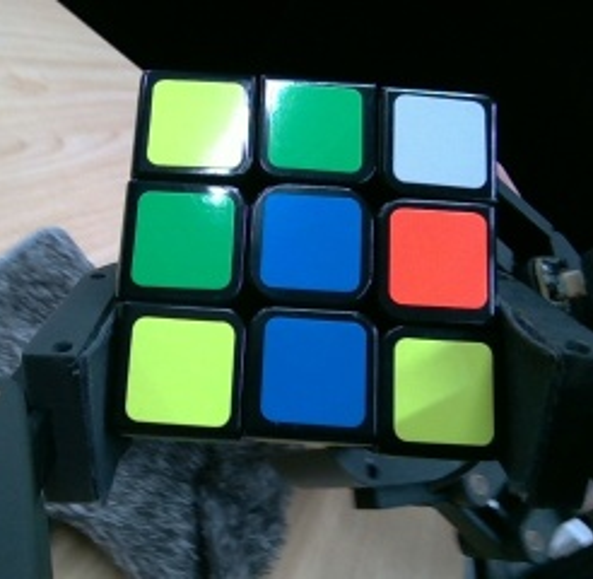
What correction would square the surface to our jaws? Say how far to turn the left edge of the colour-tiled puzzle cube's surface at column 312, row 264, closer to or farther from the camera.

Turn it 1° closer to the camera

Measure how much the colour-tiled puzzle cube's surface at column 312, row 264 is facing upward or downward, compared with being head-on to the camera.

11° up

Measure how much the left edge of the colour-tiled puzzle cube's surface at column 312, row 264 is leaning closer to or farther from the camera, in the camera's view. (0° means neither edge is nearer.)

7° closer

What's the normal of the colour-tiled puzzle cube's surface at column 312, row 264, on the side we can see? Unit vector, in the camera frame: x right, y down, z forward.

(0.09, -0.13, -0.99)

